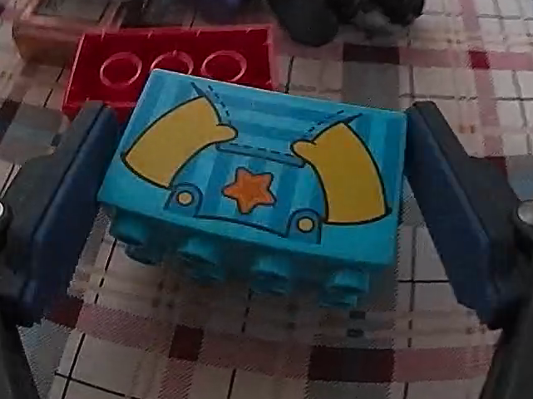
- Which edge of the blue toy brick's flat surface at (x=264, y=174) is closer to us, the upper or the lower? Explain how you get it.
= Normal (right, down, forward): x=0.01, y=-0.40, z=-0.92
Result: lower
